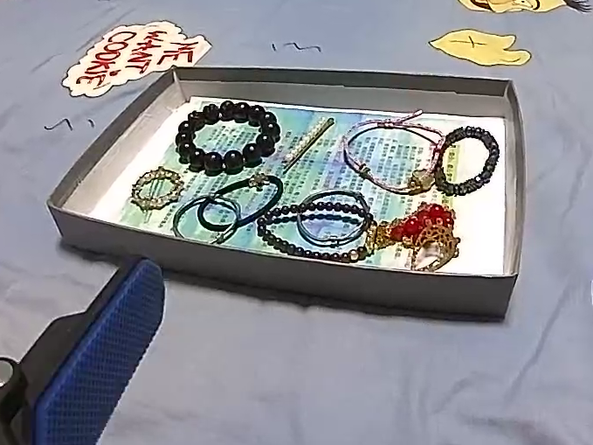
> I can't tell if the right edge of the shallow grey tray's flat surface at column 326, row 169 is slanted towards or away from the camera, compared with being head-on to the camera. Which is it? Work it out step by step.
Normal (right, down, forward): [-0.15, -0.70, -0.70]
Result: Towards
